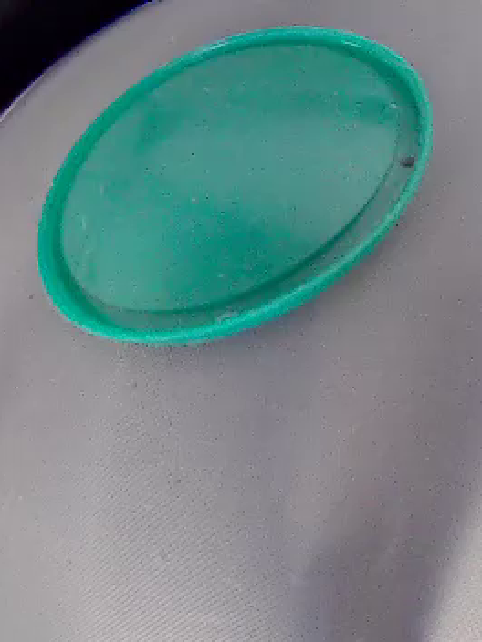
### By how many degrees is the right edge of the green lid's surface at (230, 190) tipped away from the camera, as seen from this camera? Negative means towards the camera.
-19

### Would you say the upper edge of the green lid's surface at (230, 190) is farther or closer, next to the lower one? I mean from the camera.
Farther.

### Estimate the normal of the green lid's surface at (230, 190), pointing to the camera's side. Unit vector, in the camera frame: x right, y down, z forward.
(-0.26, -0.20, -0.94)

